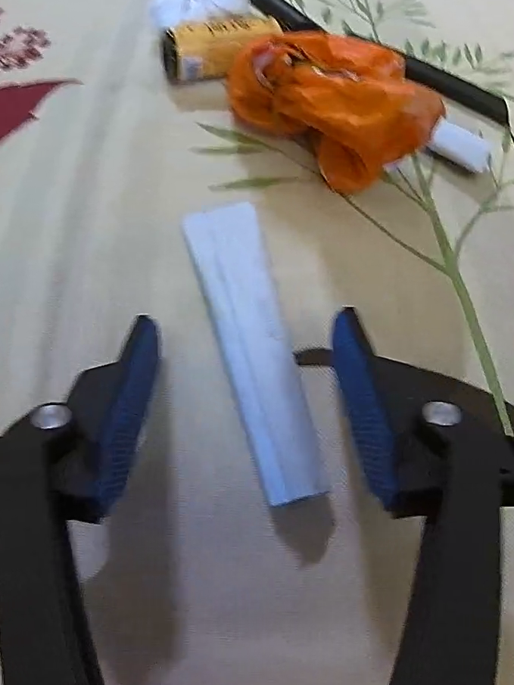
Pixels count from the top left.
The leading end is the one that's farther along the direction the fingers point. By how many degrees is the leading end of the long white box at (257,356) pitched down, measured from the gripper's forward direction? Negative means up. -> -31
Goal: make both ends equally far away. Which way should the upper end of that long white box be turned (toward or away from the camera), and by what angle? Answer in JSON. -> {"turn": "toward", "degrees": 28}
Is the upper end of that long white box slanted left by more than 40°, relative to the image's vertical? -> No
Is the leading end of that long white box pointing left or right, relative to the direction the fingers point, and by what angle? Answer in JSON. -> {"direction": "left", "degrees": 16}
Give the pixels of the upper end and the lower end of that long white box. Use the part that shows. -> (213,207) and (301,502)
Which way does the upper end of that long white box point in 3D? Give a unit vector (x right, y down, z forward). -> x=-0.26, y=-0.86, z=0.44
